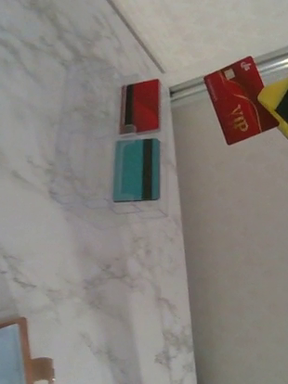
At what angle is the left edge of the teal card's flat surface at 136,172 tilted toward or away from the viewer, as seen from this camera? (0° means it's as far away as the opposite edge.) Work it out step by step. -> Normal (right, down, forward): x=-0.21, y=-0.44, z=-0.87
Result: Away by 15°
